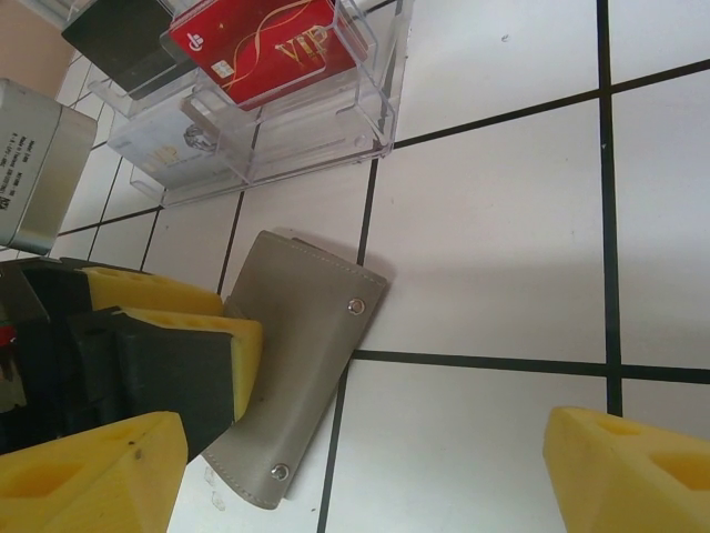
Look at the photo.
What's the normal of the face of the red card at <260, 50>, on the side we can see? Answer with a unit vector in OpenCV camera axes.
[-0.26, 0.85, -0.46]
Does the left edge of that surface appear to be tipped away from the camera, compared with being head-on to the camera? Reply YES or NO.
YES
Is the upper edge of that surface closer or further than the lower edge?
Closer.
